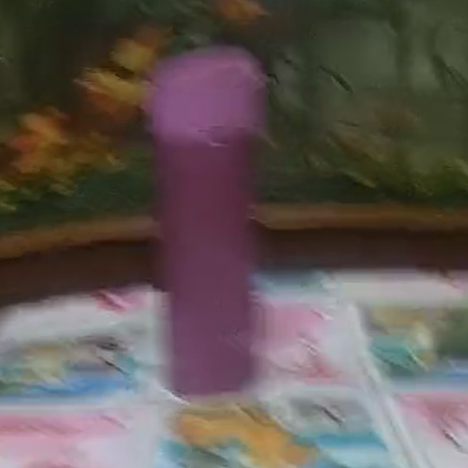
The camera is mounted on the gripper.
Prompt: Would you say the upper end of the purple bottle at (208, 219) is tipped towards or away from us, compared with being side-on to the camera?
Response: towards

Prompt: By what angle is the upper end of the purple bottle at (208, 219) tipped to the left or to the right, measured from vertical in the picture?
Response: left by 2°

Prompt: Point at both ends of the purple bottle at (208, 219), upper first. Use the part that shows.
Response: (203, 48) and (216, 394)

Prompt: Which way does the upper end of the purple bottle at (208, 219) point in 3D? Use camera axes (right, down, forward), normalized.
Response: (-0.03, -0.98, -0.20)

